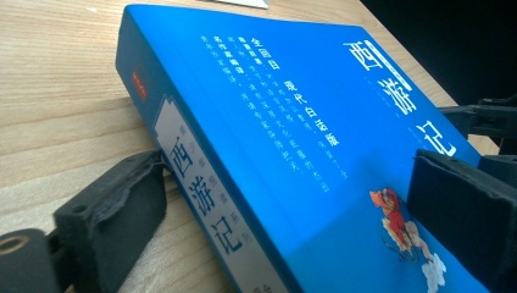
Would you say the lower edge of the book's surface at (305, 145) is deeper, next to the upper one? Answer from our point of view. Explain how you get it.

Normal (right, down, forward): (0.46, -0.54, -0.70)
Result: nope

